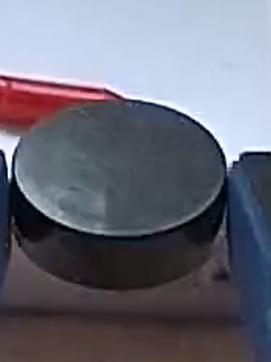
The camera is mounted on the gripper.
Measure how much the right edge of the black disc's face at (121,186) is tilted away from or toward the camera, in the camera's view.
Away by 3 degrees
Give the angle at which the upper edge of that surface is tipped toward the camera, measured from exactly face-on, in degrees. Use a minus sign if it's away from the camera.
-41
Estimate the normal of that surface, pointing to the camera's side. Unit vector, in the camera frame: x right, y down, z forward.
x=0.04, y=-0.66, z=-0.75
